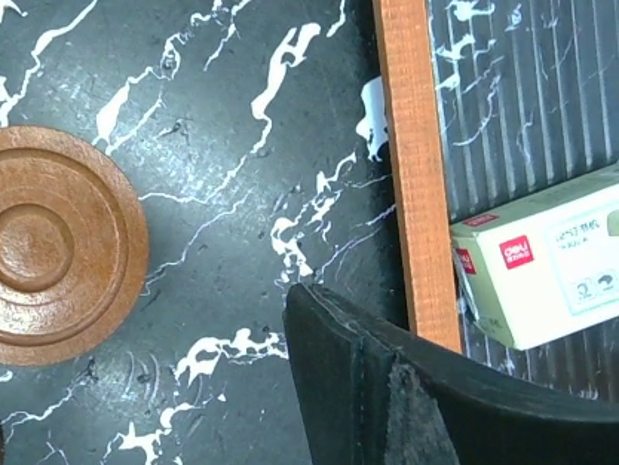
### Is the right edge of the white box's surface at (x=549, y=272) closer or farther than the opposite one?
farther

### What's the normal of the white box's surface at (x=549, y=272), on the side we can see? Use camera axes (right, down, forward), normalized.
x=0.24, y=0.06, z=-0.97

